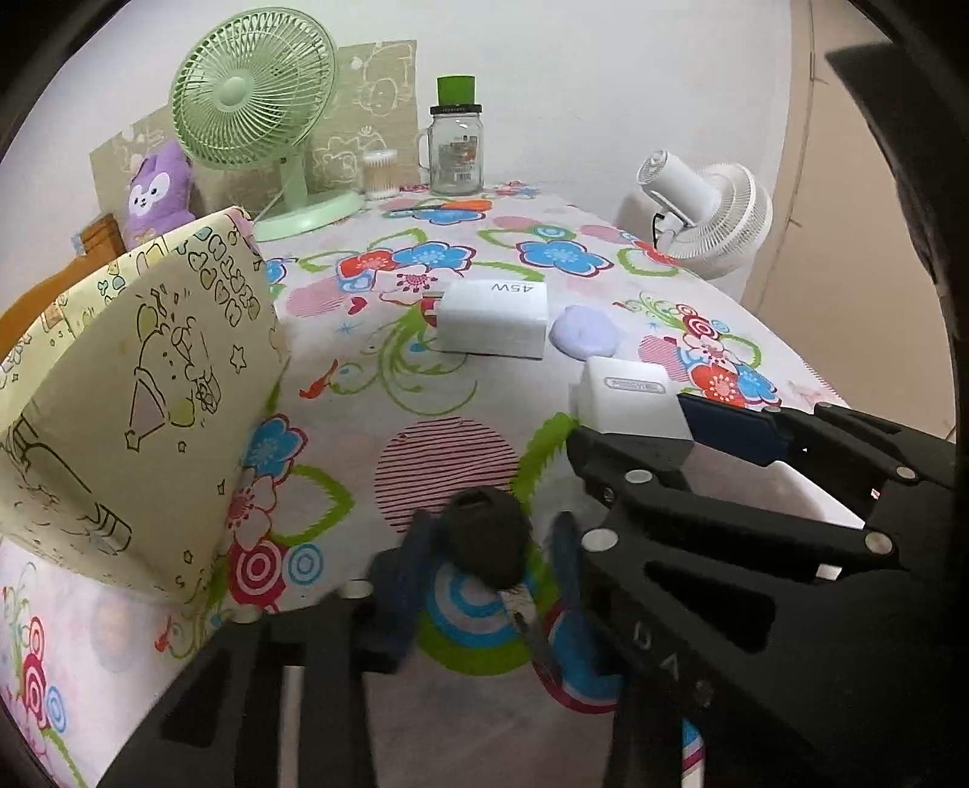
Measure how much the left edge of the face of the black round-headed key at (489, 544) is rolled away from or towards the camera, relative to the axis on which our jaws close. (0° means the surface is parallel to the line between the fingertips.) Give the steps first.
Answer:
Normal (right, down, forward): x=-0.04, y=-0.60, z=-0.80
Line between the fingertips: x=1.00, y=0.01, z=0.00
Result: Away from the camera by 3°
